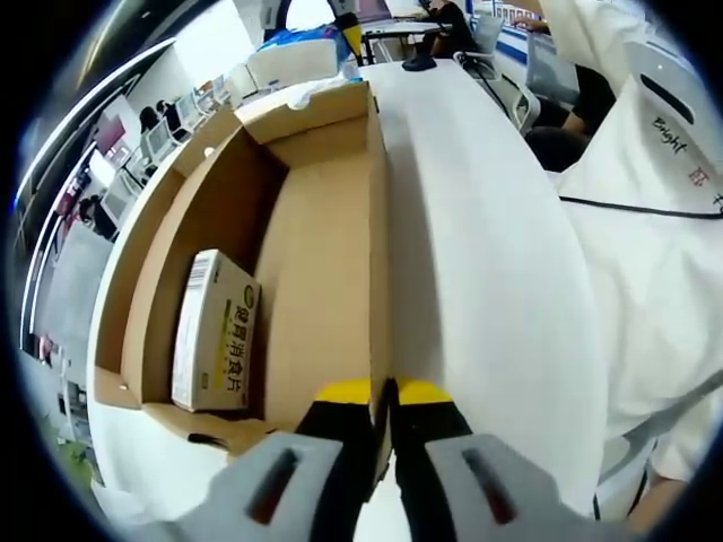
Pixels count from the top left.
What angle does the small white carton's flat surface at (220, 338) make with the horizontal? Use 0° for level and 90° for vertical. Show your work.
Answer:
Normal (right, down, forward): [0.97, -0.07, -0.23]
Up: [-0.24, -0.44, -0.86]
Result: 90 degrees
